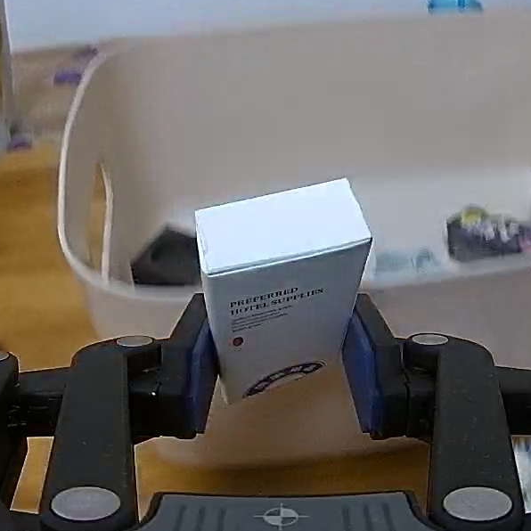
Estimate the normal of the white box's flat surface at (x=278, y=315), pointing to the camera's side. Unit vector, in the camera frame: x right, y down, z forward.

[0.22, 0.78, -0.58]

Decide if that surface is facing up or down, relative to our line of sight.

Down

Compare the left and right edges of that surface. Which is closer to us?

Left

